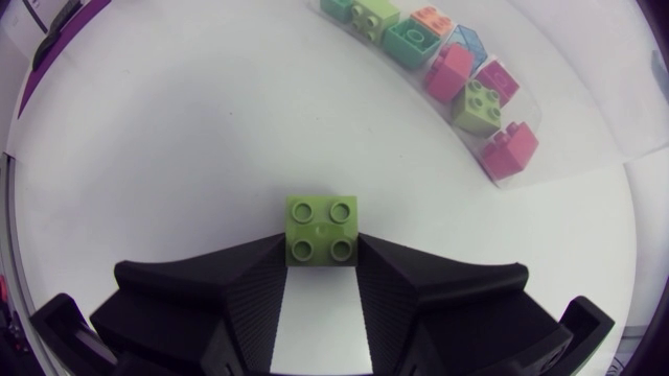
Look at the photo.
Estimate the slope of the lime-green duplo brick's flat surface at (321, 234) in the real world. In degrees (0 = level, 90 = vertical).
6 degrees
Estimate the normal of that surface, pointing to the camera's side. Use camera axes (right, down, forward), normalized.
(0.01, -0.18, -0.98)
